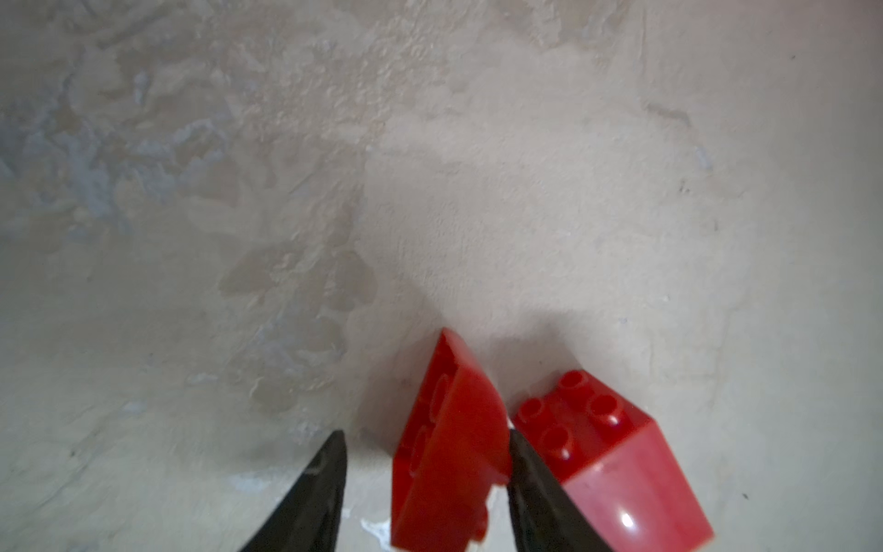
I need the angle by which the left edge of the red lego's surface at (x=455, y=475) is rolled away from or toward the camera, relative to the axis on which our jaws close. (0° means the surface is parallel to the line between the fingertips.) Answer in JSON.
{"direction": "toward", "degrees": 3}
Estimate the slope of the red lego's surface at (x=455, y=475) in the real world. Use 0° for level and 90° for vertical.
5 degrees
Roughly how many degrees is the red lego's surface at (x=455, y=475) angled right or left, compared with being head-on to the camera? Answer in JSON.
{"direction": "right", "degrees": 10}
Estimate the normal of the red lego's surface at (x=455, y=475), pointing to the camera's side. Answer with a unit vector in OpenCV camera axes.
(0.12, 0.02, -0.99)
